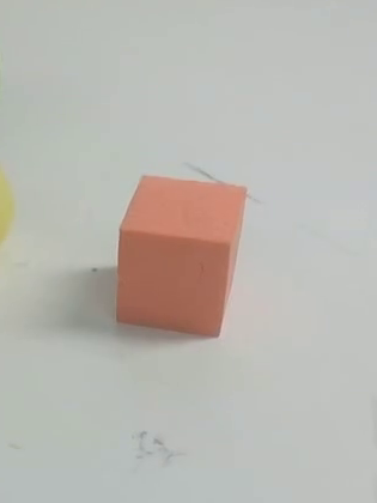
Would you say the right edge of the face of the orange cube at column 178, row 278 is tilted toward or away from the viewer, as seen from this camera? toward the viewer
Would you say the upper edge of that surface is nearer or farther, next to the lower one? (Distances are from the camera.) nearer
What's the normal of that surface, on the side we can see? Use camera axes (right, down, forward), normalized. x=-0.14, y=0.55, z=-0.82
